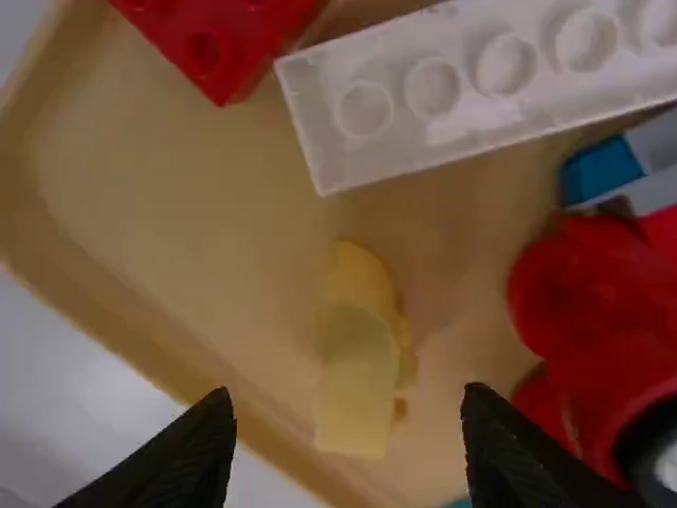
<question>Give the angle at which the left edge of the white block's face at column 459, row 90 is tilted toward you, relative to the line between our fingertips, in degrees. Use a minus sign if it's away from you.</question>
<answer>-3</answer>
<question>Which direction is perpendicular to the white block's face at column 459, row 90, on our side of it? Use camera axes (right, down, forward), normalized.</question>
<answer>x=-0.08, y=0.39, z=-0.92</answer>
